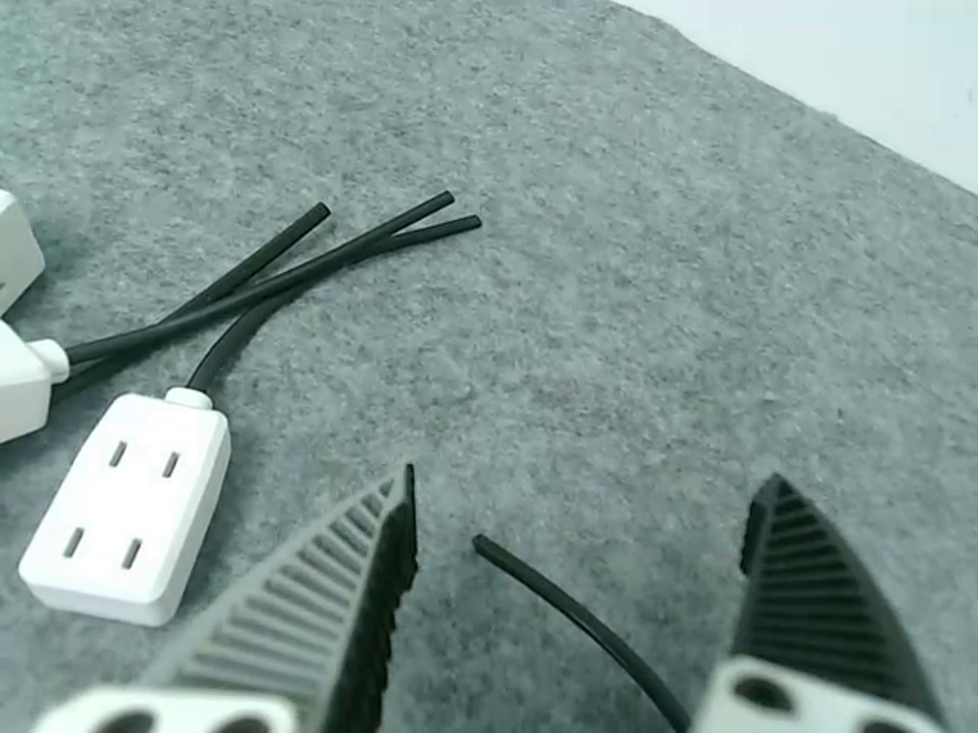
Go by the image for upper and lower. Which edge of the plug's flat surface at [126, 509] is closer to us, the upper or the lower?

Lower

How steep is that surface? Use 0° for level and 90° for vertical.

2°

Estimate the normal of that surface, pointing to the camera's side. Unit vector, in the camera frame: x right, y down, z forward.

x=0.25, y=-0.53, z=-0.81

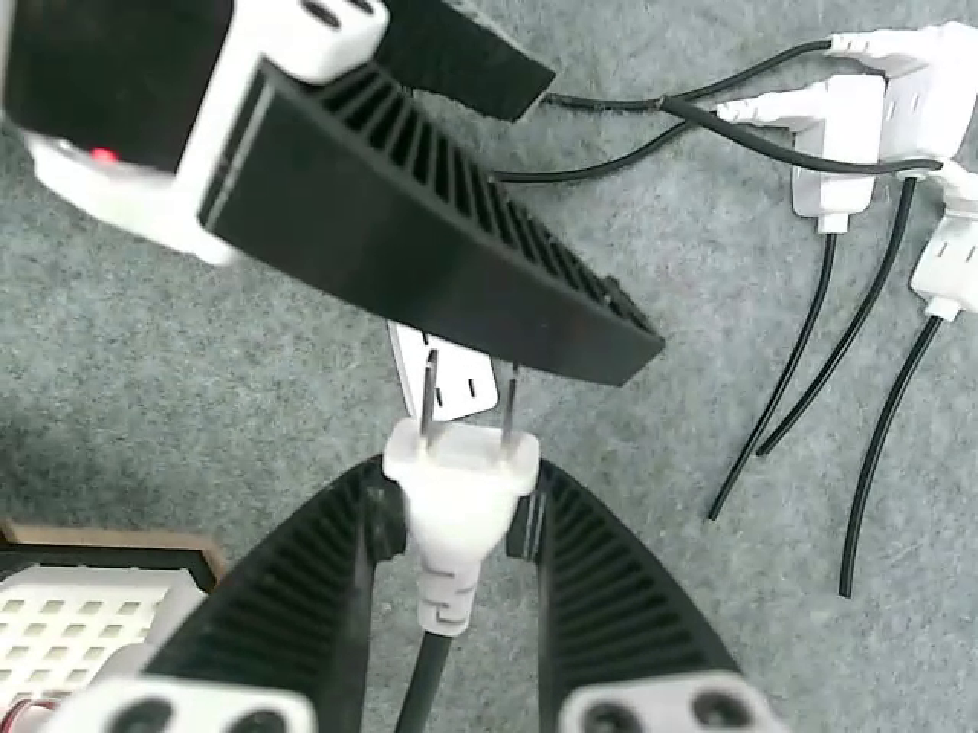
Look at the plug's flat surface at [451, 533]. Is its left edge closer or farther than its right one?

Farther

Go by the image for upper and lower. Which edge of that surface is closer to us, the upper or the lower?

Upper

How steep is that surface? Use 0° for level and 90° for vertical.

28°

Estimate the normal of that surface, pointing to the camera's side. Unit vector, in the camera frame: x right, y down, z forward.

x=-0.09, y=0.48, z=-0.87

